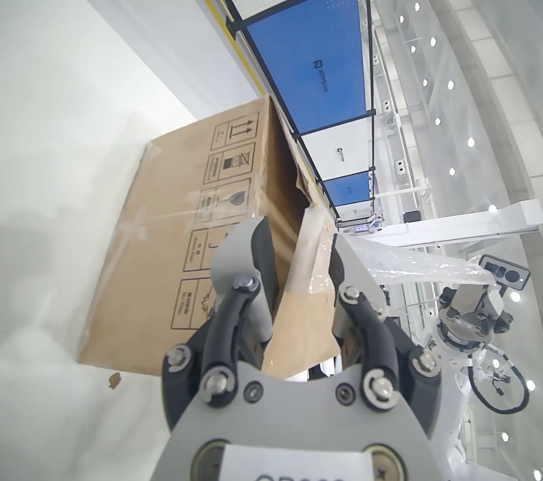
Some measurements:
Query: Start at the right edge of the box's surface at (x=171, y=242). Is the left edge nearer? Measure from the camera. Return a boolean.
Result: false
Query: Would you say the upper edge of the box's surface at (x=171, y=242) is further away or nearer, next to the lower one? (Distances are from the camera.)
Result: further away
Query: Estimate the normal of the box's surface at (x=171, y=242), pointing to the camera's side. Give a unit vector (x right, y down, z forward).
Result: (-0.43, -0.39, -0.81)
